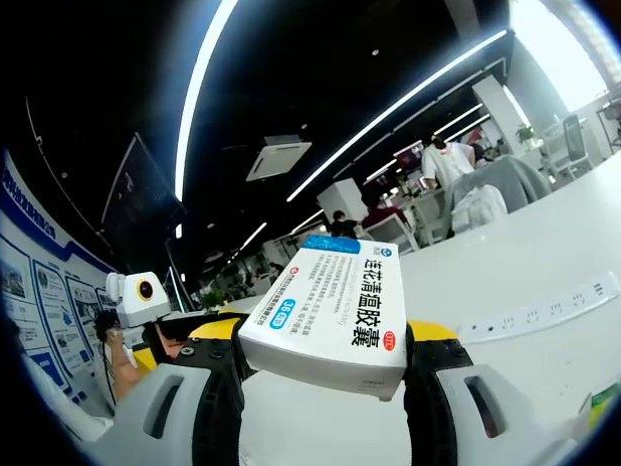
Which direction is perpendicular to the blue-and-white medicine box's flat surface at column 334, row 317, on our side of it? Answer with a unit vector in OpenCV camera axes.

[0.01, -0.90, -0.44]

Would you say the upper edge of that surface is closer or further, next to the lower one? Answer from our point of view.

Further.

